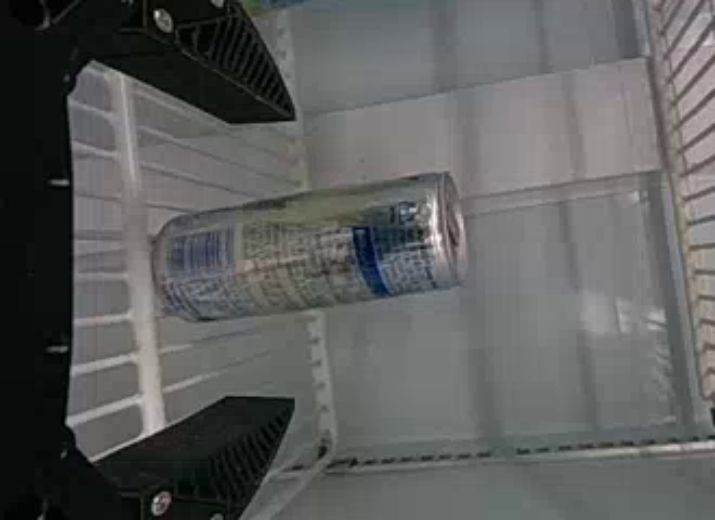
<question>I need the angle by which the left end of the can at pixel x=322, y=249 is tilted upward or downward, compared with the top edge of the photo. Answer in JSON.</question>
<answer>{"direction": "down", "degrees": 10}</answer>
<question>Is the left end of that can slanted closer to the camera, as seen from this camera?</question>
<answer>No.</answer>
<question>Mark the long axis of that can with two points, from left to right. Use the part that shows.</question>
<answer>x=155, y=280 and x=463, y=224</answer>
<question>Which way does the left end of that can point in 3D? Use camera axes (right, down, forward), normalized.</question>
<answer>[-0.92, 0.17, 0.34]</answer>
